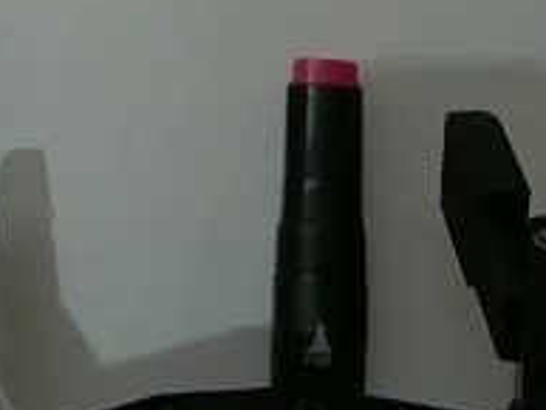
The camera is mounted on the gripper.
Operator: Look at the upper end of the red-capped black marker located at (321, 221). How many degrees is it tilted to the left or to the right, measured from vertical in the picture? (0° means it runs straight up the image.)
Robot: 1° to the right
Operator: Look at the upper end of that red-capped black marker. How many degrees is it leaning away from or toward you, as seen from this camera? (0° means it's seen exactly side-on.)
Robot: 2° away from me
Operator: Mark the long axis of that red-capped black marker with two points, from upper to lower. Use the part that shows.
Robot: (324, 58) and (317, 398)
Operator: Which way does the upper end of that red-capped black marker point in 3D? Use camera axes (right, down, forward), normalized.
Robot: (0.05, -1.00, 0.05)
